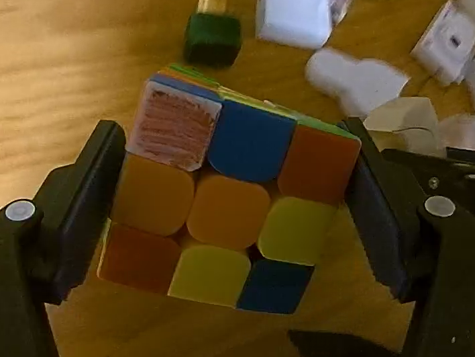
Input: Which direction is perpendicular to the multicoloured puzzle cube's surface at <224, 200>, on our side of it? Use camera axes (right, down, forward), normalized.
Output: (0.14, 0.33, -0.93)
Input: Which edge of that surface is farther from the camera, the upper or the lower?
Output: the lower edge
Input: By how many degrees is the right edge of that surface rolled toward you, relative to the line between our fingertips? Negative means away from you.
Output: -6
